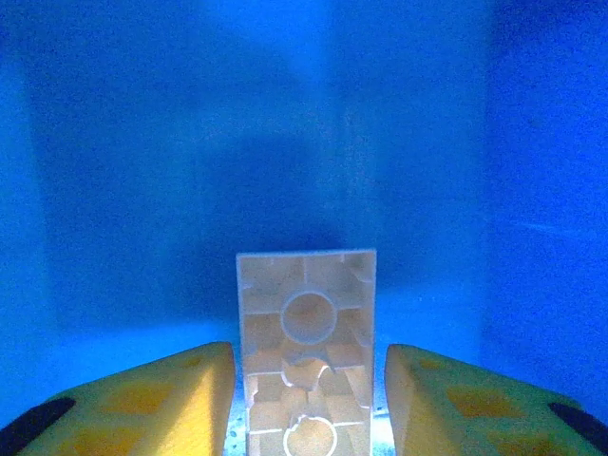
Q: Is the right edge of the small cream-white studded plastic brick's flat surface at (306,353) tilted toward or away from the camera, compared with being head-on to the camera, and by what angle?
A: Away from the camera by 5 degrees
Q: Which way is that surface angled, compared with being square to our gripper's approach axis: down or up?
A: Up
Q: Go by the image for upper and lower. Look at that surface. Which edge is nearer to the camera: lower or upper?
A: The upper edge
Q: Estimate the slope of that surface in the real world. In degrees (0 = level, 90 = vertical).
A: 2 degrees
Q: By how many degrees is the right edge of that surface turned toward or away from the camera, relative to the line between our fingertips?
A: Away from the camera by 6 degrees
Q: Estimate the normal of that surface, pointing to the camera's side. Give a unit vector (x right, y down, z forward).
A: x=0.08, y=0.12, z=-0.99
